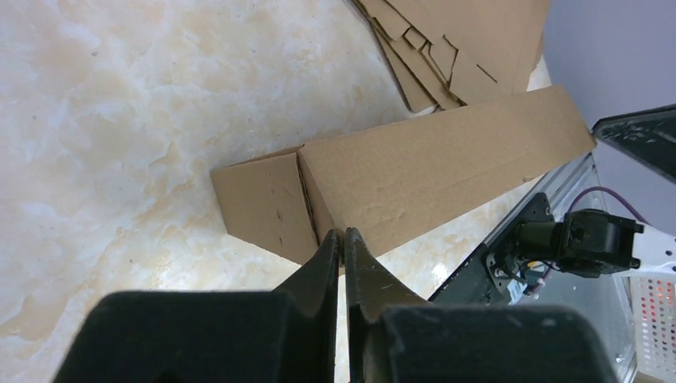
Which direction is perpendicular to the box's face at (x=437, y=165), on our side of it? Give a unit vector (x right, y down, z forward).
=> (0.43, -0.28, -0.86)
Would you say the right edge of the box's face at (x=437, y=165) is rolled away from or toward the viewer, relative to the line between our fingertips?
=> away
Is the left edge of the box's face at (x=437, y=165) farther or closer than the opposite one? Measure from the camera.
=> closer
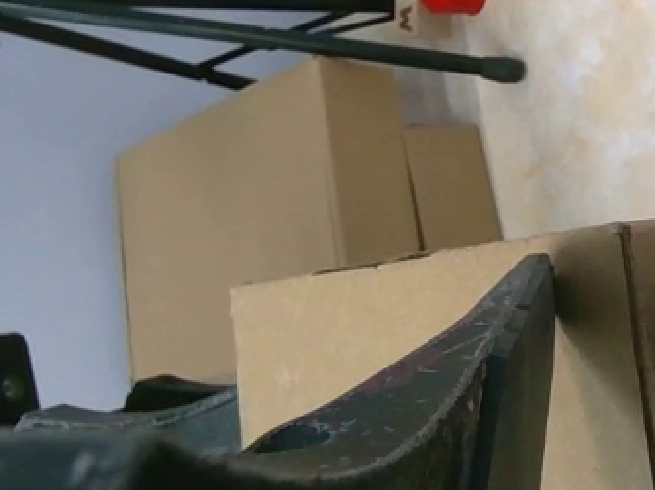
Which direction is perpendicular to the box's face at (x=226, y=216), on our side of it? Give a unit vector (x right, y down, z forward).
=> (-0.80, 0.03, -0.60)
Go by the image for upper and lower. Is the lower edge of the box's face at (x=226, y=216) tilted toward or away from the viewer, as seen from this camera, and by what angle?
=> away by 1 degree
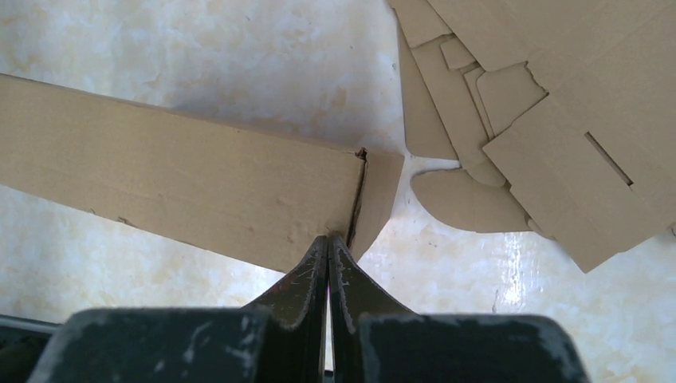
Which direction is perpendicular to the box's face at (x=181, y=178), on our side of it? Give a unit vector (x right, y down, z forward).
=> (-0.24, 0.05, -0.97)
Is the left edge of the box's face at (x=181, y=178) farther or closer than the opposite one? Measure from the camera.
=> farther
